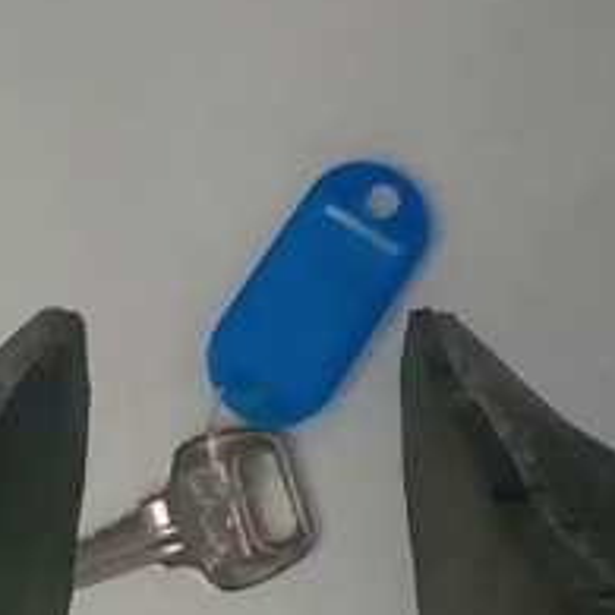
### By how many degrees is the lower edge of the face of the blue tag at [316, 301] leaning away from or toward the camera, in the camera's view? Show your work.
Normal (right, down, forward): (0.02, -0.18, -0.98)
Result: 11° toward the camera.

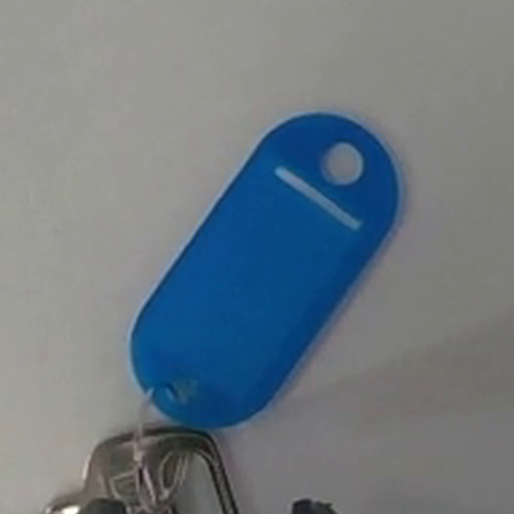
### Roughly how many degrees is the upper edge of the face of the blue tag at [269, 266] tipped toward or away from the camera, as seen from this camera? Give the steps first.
Normal (right, down, forward): (0.09, -0.09, -0.99)
Result: 5° away from the camera.

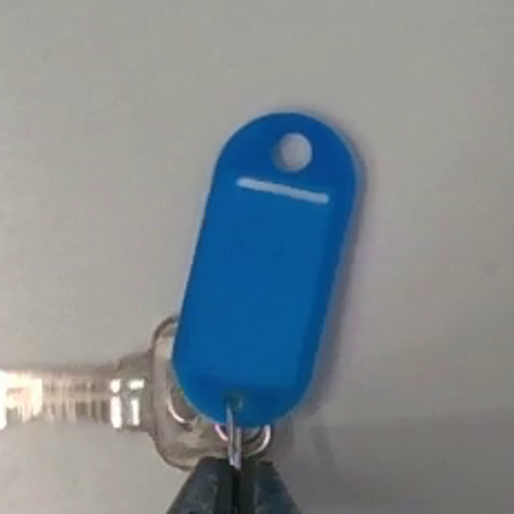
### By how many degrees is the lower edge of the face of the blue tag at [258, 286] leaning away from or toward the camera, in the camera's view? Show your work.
Normal (right, down, forward): (-0.08, -0.08, -0.99)
Result: 3° toward the camera.

